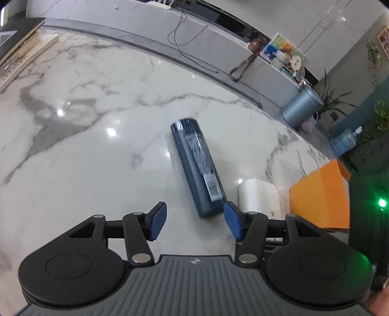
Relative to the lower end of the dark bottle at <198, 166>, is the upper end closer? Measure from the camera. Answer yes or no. no
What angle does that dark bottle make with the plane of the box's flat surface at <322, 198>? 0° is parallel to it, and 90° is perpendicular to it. 31°
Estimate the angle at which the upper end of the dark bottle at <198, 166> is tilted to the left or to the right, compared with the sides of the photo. 18° left
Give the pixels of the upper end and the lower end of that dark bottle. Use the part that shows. <183, 118> and <214, 214>
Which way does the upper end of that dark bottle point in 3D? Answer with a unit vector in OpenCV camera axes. (-0.27, -0.85, 0.45)
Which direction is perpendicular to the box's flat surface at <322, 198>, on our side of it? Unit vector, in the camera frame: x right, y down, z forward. (-0.87, -0.44, -0.21)
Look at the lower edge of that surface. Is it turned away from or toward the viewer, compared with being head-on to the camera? toward
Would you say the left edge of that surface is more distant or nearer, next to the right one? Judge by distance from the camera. more distant
